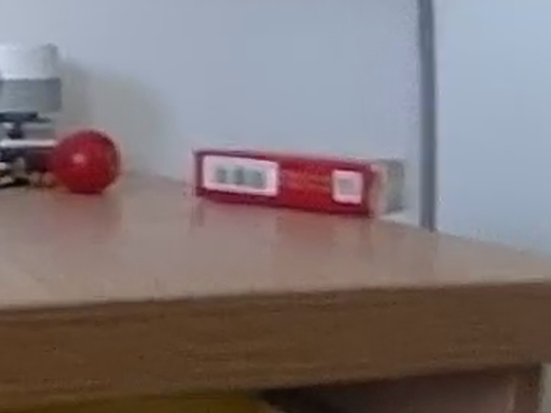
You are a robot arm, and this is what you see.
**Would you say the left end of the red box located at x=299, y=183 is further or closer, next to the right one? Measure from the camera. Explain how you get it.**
Ends: left x=193, y=174; right x=405, y=193
Axis, right to left (right, down, forward): x=-0.92, y=-0.07, z=0.40
Result: Further

